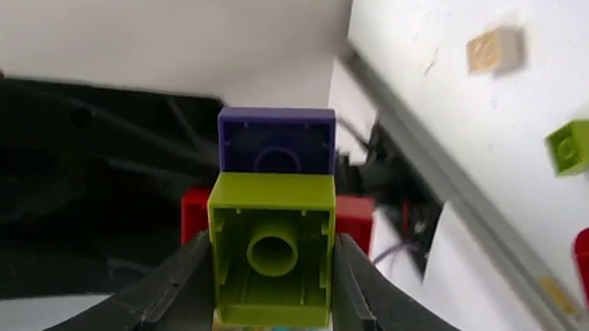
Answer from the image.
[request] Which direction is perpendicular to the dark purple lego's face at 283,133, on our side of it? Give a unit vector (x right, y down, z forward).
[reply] (-0.08, 0.37, -0.92)
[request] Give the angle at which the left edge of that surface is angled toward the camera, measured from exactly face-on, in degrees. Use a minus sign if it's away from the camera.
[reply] -6
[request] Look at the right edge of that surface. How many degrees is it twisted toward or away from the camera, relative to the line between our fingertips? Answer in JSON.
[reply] {"direction": "toward", "degrees": 4}
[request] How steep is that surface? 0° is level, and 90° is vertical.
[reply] 71°
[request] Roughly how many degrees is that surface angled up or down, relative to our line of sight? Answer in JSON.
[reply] {"direction": "down", "degrees": 19}
